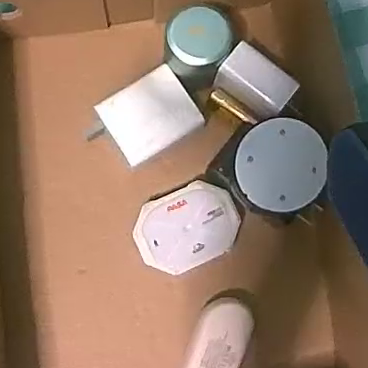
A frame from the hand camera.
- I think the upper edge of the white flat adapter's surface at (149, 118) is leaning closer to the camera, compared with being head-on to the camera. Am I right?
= No
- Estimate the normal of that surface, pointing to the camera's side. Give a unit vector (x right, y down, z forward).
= x=0.06, y=-0.13, z=-0.99
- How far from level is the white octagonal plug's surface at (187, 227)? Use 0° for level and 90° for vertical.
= 1 degree
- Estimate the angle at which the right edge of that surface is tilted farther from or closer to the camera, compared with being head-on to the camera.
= Farther from the camera by 3 degrees
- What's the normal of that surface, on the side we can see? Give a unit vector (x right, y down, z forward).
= x=0.04, y=-0.13, z=-0.99
